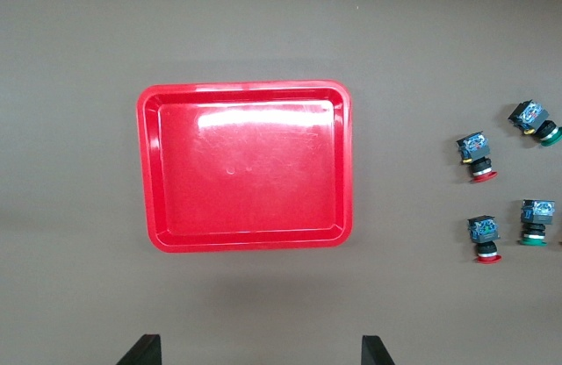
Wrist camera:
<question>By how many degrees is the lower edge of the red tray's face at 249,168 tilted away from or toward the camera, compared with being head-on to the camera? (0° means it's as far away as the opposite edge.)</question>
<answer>Away by 1 deg.</answer>
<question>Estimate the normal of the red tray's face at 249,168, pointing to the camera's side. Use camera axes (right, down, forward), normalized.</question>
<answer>x=0.02, y=0.05, z=-1.00</answer>
